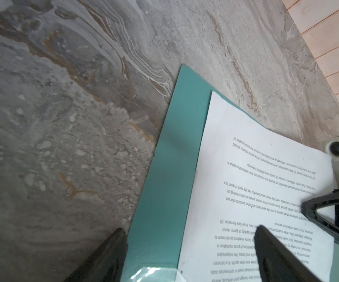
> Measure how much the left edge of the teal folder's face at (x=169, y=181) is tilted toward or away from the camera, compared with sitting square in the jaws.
33° toward the camera
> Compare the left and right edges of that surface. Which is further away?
the right edge
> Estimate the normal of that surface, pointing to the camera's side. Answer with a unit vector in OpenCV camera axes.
(0.45, -0.14, -0.88)
